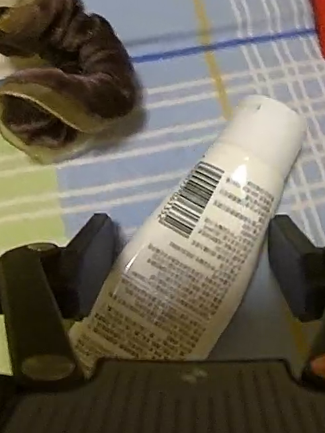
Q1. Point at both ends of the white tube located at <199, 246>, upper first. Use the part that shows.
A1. <281, 103> and <112, 384>

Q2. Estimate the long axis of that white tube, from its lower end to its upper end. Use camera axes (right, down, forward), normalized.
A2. (0.52, -0.81, 0.26)

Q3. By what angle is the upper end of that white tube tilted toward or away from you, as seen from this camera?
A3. away by 16 degrees

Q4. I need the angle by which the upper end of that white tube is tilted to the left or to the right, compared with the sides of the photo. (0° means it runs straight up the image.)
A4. right by 31 degrees

